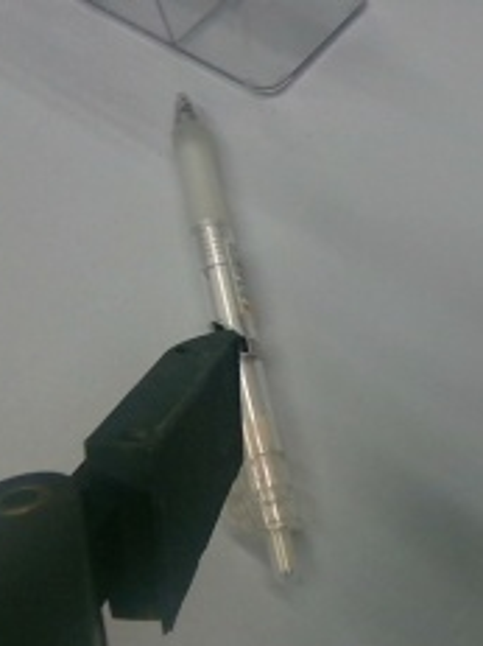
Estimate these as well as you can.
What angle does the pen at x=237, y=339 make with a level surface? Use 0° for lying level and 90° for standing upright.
1°
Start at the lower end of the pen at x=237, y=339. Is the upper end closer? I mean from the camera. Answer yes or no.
no
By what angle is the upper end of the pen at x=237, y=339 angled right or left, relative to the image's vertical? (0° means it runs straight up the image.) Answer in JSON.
{"direction": "left", "degrees": 12}
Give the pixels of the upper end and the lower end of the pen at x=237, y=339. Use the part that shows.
x=184, y=95 and x=290, y=576
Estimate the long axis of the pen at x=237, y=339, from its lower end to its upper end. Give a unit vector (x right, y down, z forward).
[-0.19, -0.87, 0.46]
